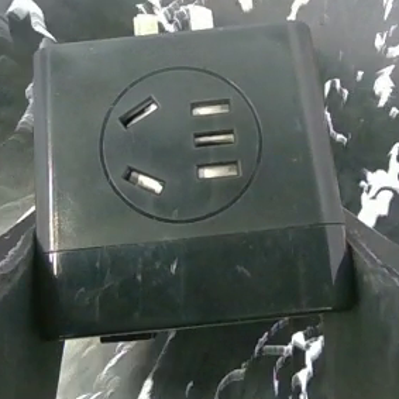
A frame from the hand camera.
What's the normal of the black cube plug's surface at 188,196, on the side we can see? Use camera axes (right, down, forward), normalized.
x=-0.04, y=-0.17, z=-0.98
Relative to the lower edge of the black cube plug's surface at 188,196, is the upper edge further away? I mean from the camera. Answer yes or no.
Yes.
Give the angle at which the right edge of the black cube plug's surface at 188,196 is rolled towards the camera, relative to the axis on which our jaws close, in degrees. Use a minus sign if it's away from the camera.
2
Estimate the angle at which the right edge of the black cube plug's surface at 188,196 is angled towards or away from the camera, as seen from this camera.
Towards the camera by 3 degrees.
